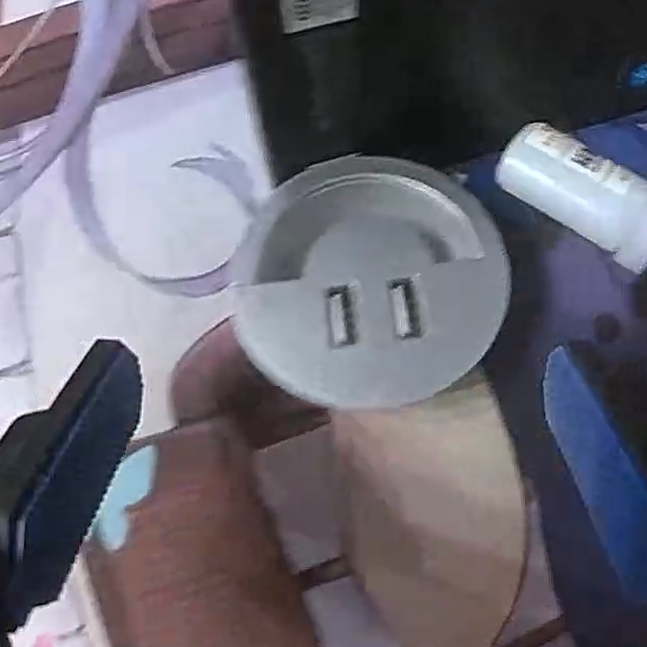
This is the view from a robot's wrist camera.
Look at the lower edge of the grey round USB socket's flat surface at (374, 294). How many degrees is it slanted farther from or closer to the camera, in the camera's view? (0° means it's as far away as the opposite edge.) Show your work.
Normal (right, down, forward): (-0.06, -0.39, -0.92)
Result: 25° closer
